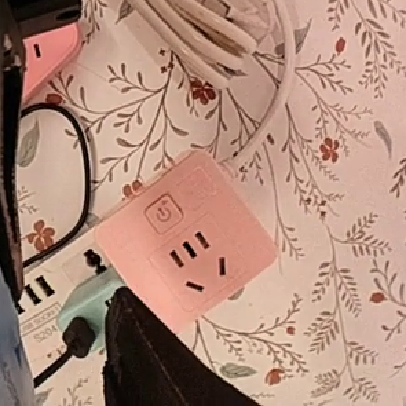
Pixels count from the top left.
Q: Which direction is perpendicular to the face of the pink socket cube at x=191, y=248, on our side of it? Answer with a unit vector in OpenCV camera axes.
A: [0.09, 0.11, -0.99]
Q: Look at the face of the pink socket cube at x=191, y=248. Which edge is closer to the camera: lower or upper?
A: Upper.
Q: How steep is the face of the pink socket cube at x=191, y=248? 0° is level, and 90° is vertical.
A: 1 degree.
